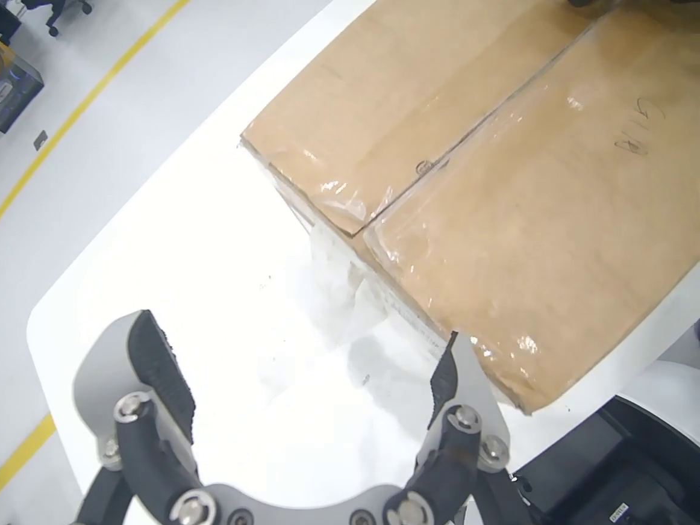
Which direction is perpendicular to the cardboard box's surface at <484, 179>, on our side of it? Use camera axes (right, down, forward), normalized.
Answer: (-0.16, -0.33, -0.93)
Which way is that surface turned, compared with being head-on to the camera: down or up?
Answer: Up
